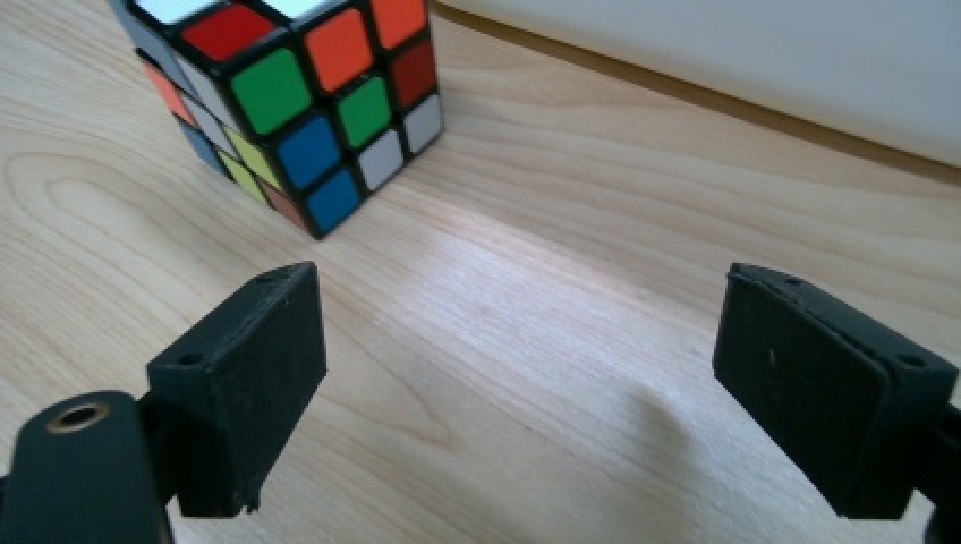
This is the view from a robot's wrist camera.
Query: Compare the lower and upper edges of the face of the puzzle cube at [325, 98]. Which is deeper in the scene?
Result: lower
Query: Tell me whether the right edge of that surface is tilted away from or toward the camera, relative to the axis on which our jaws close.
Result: away
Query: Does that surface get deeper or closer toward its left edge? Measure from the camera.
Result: closer
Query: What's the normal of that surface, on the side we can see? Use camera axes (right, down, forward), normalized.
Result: (0.75, 0.53, -0.38)
